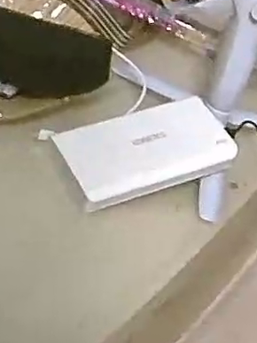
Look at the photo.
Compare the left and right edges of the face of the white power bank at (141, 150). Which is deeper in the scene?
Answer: Right.
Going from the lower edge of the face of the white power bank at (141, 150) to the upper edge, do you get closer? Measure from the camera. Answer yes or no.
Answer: No.
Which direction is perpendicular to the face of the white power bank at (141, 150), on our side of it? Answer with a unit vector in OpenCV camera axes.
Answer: (0.17, -0.66, -0.73)
